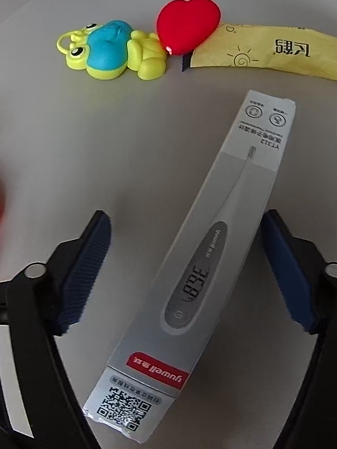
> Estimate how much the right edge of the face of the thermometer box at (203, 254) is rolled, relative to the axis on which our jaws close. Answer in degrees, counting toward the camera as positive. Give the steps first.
Normal (right, down, forward): (-0.08, -0.32, -0.94)
Line between the fingertips: (1.00, 0.01, -0.05)
Result: 2
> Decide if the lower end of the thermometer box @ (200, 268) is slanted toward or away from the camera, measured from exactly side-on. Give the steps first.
Ends: lower (109, 428); upper (274, 94)
Axis, upper to lower (right, down, forward): (-0.46, 0.85, -0.25)
Result: toward
